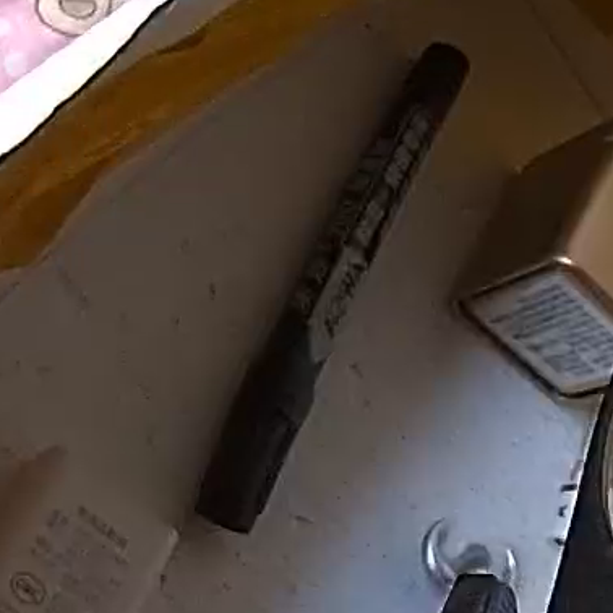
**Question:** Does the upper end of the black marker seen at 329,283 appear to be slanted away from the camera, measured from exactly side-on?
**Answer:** yes

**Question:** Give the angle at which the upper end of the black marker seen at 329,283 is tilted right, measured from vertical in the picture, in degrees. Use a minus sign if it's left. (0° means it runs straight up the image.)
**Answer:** 26

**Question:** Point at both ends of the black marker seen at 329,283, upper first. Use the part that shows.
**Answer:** 452,46 and 222,527

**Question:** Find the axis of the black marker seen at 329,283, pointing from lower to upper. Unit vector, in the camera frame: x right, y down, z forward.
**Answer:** (0.40, -0.81, 0.42)

